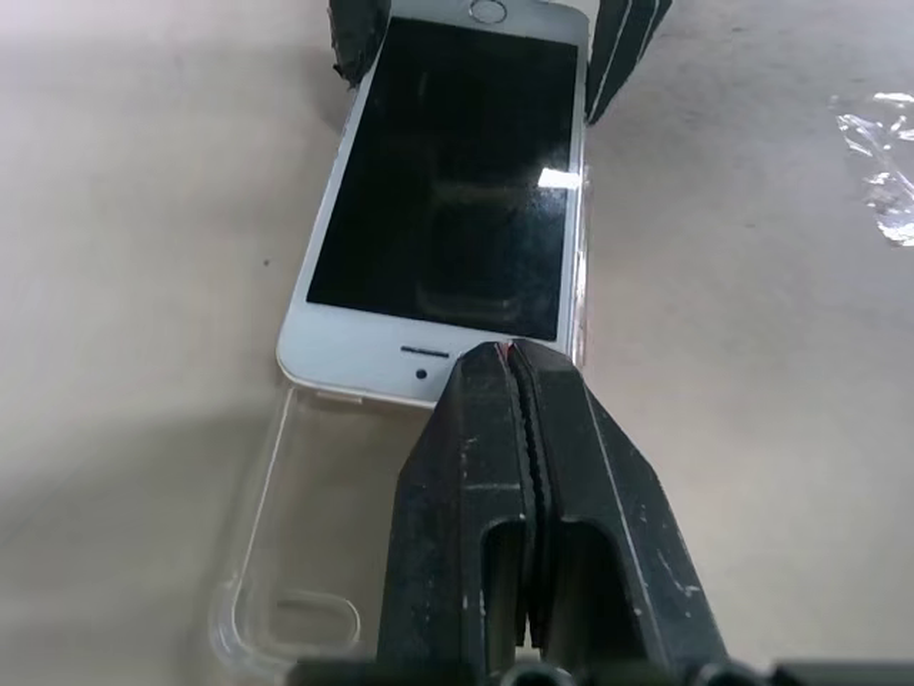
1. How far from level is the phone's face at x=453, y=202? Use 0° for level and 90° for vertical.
5°
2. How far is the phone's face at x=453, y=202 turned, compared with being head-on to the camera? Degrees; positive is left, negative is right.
-2
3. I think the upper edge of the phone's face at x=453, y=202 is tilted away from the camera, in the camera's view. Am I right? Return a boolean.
true
